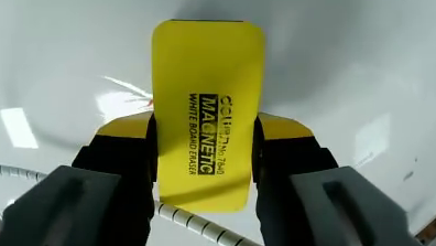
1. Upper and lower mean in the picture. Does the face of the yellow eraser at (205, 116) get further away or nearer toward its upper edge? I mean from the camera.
nearer
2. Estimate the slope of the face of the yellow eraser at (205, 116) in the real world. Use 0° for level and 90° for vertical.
5 deg
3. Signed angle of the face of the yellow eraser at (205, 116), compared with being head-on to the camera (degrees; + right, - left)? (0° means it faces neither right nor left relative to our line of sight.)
0
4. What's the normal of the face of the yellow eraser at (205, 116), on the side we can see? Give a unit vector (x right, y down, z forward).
[0.05, 0.36, -0.93]
